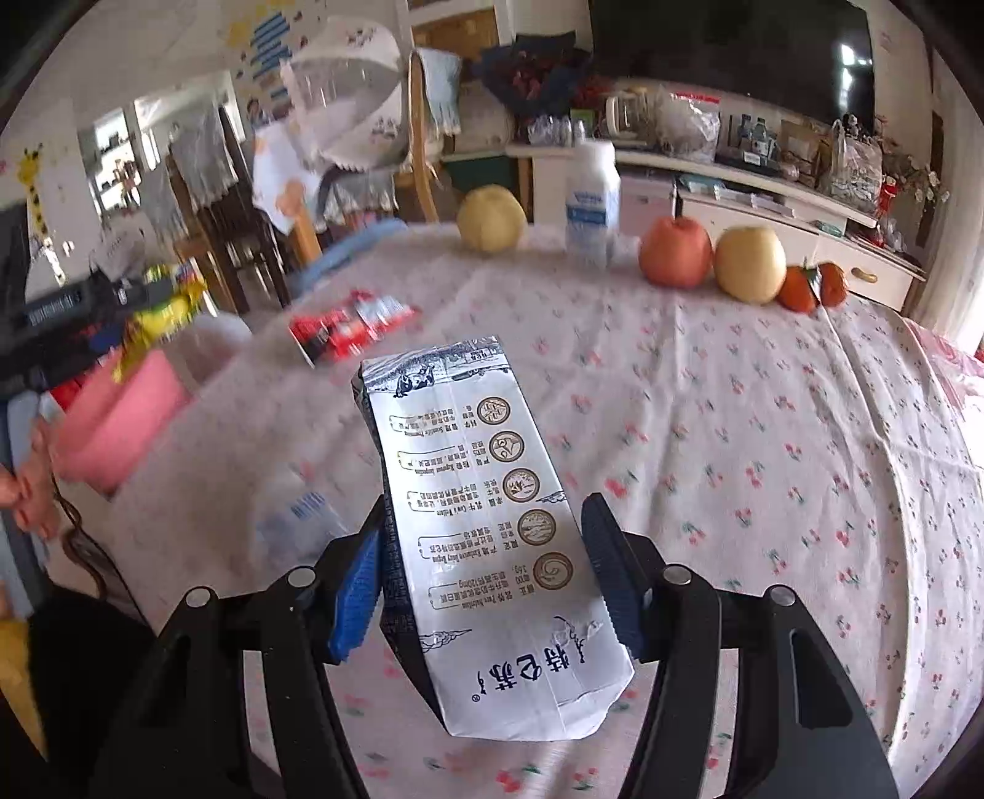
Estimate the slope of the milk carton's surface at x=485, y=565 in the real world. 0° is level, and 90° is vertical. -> 15 degrees
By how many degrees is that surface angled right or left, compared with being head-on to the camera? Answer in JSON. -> {"direction": "right", "degrees": 4}
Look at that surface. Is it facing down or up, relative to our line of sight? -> Up
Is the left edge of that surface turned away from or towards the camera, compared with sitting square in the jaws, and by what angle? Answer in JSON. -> {"direction": "towards", "degrees": 5}
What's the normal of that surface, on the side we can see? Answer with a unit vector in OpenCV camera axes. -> x=0.08, y=-0.57, z=-0.82
